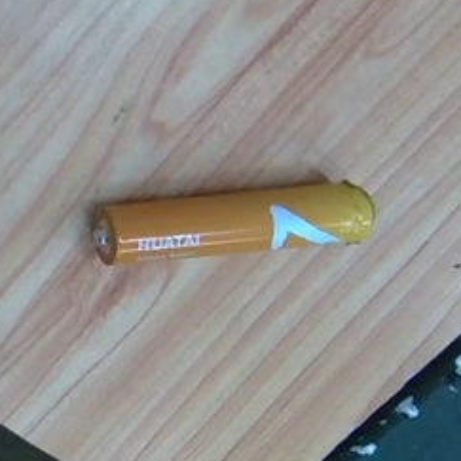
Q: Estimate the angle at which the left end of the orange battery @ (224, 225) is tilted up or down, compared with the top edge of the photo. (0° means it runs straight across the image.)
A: 6° down
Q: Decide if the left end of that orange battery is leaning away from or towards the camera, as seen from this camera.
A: Towards
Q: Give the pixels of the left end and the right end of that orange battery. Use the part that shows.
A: (93, 238) and (375, 210)
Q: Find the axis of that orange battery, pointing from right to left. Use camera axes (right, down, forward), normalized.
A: (-0.89, 0.10, -0.44)
